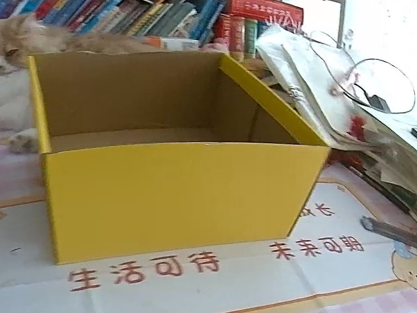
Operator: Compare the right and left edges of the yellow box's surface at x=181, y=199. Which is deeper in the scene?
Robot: Right.
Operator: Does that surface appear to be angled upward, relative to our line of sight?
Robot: No.
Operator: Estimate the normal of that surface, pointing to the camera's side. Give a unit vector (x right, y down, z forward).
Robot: (0.38, 0.59, -0.72)
